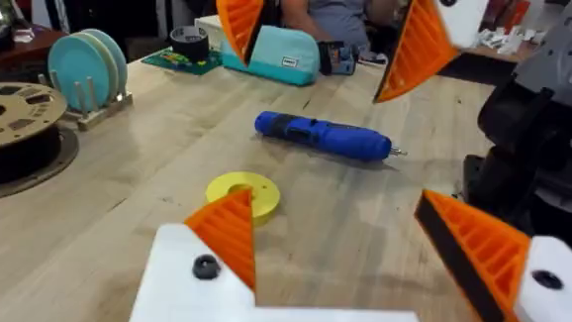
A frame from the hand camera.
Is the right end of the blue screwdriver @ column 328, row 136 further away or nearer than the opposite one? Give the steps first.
Ends: right column 405, row 155; left column 255, row 119
Axis, left to right (right, down, forward): x=0.93, y=0.26, z=-0.25
Result: nearer
